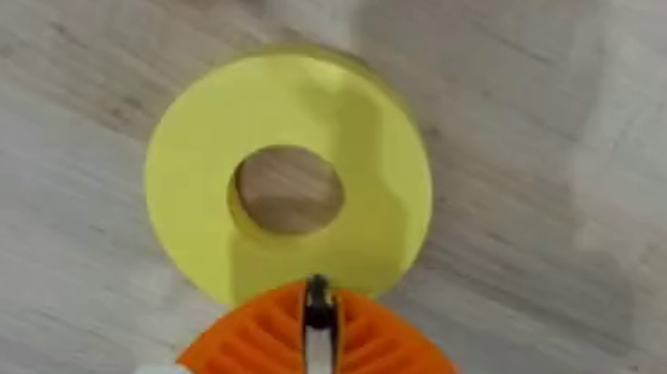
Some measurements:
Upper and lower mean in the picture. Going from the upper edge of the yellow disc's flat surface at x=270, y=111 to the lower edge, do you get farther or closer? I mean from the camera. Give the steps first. Normal (right, down, forward): (-0.04, 0.38, -0.92)
Result: Farther
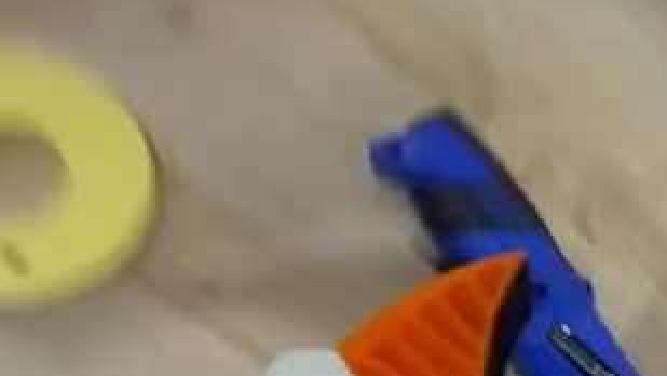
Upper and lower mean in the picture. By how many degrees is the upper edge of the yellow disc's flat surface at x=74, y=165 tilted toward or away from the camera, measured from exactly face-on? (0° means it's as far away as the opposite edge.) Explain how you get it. Normal (right, down, forward): (0.09, 0.00, -1.00)
Result: Away by 1°
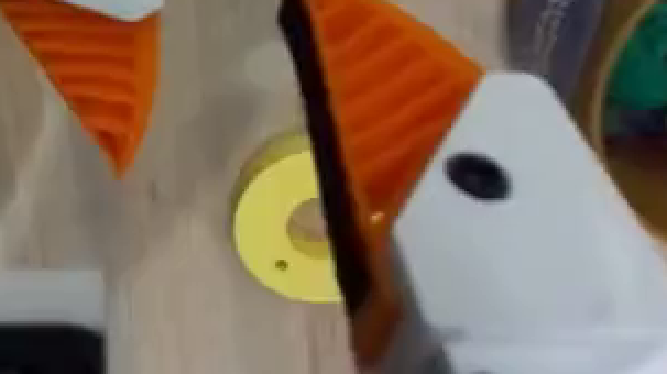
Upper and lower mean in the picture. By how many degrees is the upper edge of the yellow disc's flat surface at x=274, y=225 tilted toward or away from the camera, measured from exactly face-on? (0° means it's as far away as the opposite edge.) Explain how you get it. Normal (right, down, forward): (0.20, 0.52, -0.83)
Result: Toward by 34°
